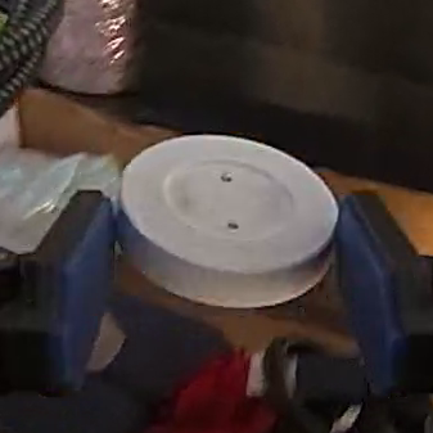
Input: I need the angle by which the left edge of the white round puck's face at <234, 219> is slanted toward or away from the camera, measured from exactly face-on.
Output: toward the camera by 10°
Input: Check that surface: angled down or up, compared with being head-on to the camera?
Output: up
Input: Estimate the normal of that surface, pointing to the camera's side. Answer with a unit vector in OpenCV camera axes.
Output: [0.11, -0.71, -0.70]
